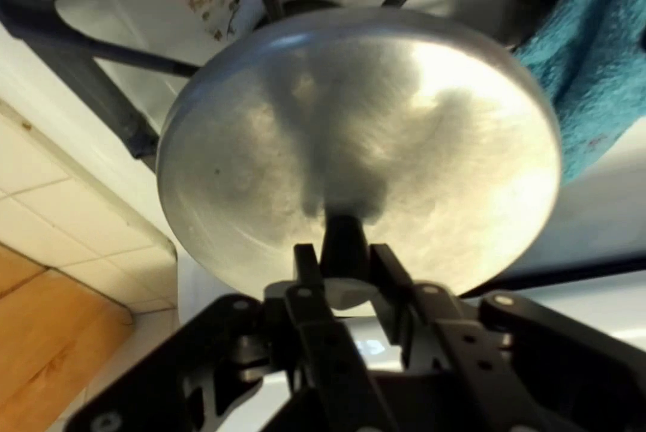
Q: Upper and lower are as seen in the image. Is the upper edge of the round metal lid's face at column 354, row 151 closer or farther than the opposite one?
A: closer
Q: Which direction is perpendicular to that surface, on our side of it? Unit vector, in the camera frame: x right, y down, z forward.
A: x=-0.01, y=0.73, z=-0.68
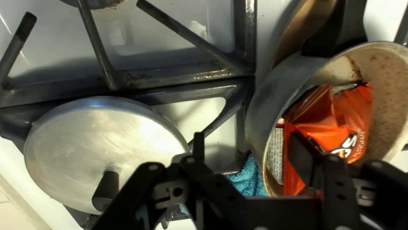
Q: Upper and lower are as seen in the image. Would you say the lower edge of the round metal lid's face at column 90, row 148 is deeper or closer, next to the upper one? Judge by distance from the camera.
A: deeper
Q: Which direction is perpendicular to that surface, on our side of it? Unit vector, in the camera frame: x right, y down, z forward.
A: x=0.09, y=0.53, z=-0.84
